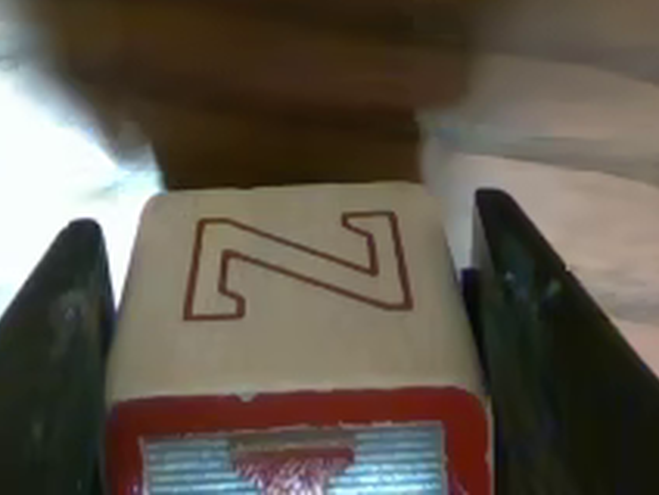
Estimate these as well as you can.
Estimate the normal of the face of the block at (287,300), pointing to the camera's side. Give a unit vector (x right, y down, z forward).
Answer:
(0.01, -0.76, -0.65)
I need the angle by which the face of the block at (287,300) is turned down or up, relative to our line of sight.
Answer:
Up by 47°
